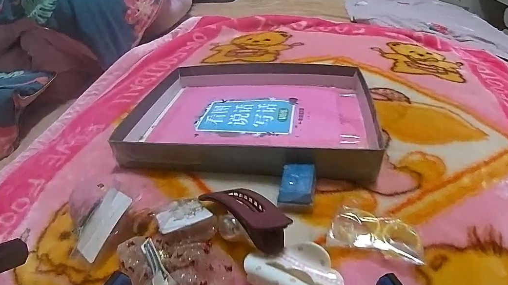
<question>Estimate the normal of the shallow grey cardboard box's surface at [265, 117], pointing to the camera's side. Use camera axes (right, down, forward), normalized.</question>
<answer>[-0.08, -0.81, -0.58]</answer>
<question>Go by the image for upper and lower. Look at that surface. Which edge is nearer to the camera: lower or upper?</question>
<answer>the lower edge</answer>
